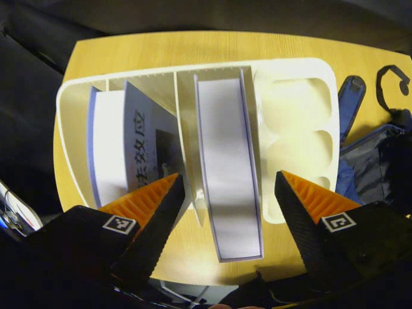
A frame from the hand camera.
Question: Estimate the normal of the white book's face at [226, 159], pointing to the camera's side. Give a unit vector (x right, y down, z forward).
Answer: x=-0.13, y=0.10, z=-0.99

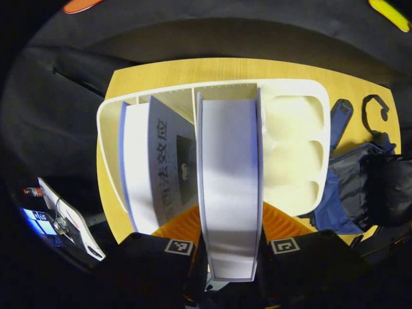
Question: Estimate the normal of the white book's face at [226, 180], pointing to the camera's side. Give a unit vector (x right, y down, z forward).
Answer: x=-0.19, y=0.01, z=-0.98

